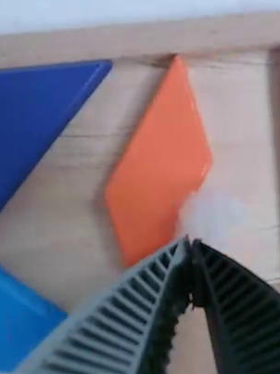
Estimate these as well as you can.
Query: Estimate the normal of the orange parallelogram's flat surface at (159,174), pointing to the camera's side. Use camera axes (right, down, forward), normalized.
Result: (-0.05, 0.07, -1.00)
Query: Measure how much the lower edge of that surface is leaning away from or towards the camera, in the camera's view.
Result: 2° away
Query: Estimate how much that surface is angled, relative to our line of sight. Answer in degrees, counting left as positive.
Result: 0
